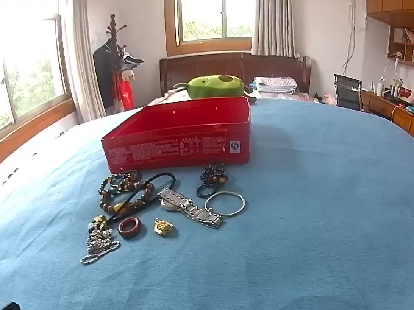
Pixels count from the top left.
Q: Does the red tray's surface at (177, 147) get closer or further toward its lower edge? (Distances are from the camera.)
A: further
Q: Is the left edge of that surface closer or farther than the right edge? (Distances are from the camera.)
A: farther
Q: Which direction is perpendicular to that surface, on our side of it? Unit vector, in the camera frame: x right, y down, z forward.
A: [-0.13, 0.38, -0.91]
